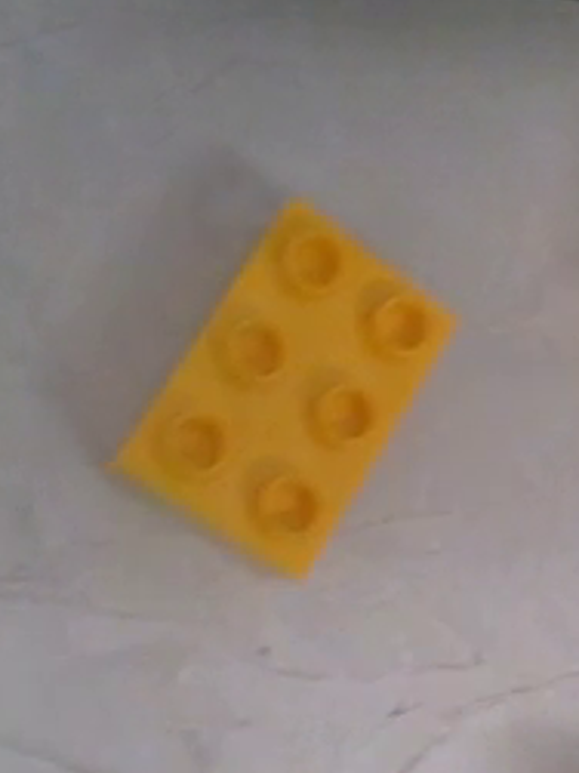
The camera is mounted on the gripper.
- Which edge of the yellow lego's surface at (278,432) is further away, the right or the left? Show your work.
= Normal (right, down, forward): [0.26, -0.13, -0.96]
Result: The right edge.
